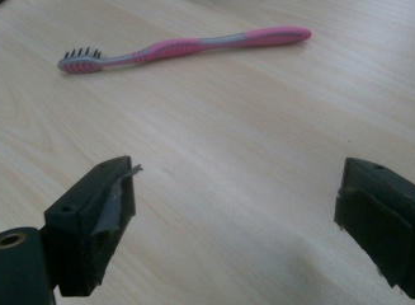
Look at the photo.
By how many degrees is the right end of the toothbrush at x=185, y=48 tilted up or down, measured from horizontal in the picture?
up by 9°

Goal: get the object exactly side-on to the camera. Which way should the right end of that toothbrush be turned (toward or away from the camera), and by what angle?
turn it away from the camera by 4°

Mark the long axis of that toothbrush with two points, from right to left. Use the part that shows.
x=310, y=30 and x=58, y=68

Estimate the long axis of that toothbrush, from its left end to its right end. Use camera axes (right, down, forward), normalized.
[0.99, -0.14, -0.04]

